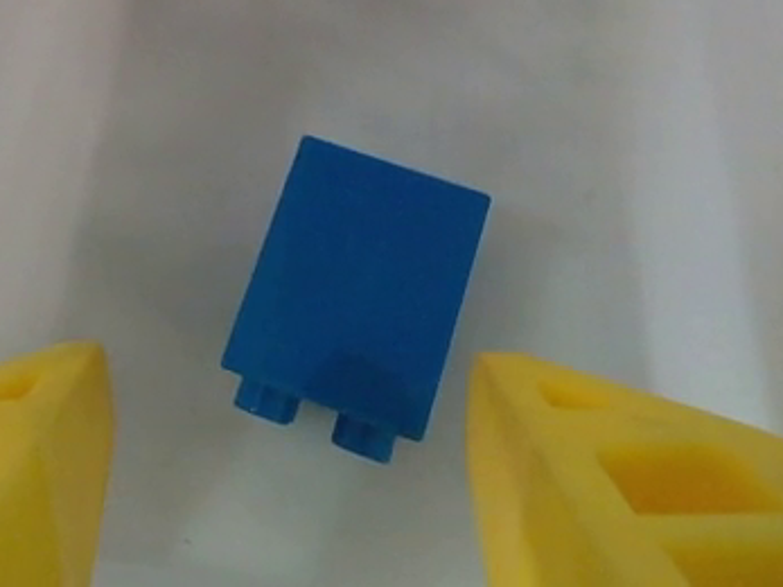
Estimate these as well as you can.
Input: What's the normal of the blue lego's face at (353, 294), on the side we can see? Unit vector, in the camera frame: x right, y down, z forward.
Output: [0.04, -0.12, -0.99]
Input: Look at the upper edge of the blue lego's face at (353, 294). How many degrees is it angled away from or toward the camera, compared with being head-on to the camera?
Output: 7 degrees away
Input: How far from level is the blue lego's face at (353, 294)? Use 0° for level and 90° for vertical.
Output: 0 degrees
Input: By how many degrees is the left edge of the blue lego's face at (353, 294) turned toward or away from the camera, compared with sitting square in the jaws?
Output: 3 degrees away
